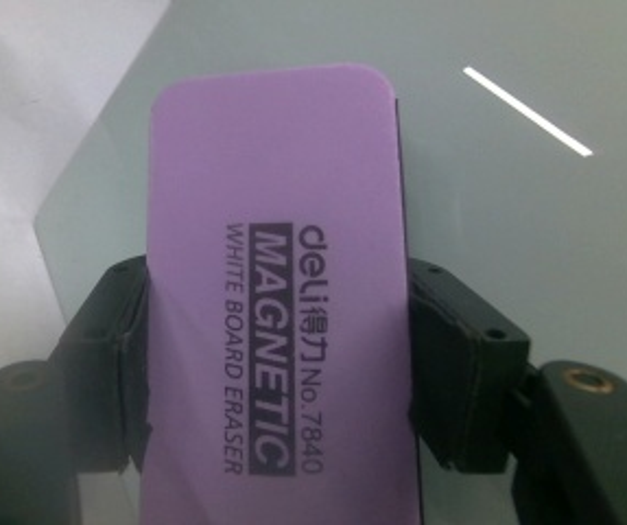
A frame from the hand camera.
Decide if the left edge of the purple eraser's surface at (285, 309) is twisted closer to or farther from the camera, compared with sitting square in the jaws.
Farther from the camera.

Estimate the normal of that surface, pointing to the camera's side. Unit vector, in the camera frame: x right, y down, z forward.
x=-0.02, y=-0.22, z=-0.97

